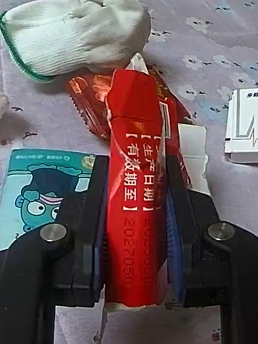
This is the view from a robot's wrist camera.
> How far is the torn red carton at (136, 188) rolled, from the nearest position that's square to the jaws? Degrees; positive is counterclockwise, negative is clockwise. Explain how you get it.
Ends: upper (138, 68); lower (134, 307)
Axis, lower to upper (right, down, forward): x=0.02, y=-0.98, z=0.22
Fingers: x=0.01, y=-0.52, z=0.86
Result: -1
